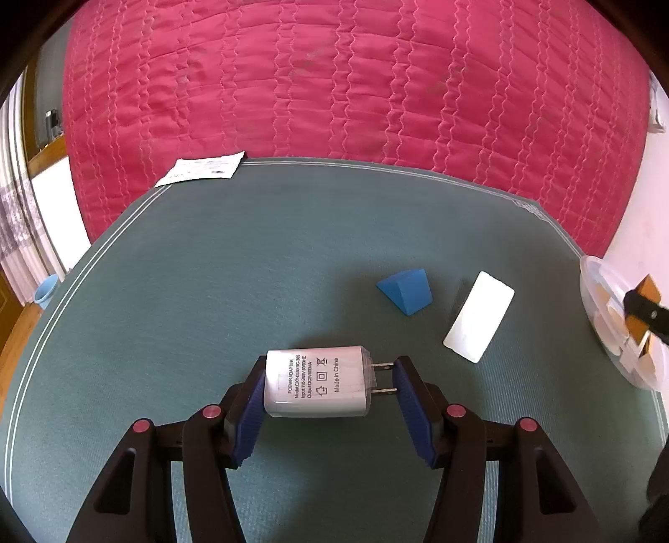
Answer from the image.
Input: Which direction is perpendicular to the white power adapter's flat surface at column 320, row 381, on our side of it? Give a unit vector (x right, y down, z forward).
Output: [-0.04, -0.67, -0.74]
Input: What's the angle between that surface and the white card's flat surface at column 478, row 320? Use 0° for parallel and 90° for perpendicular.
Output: 35 degrees
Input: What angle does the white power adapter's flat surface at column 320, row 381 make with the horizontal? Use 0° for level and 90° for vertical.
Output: 10 degrees
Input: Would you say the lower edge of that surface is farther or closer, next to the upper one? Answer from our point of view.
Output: closer
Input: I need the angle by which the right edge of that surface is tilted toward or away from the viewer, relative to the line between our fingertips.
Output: toward the viewer by 3 degrees
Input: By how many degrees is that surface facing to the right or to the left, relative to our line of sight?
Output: to the left by 5 degrees
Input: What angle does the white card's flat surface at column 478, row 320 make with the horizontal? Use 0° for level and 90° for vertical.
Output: 45 degrees
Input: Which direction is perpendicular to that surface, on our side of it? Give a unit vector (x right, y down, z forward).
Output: [-0.39, -0.20, -0.90]
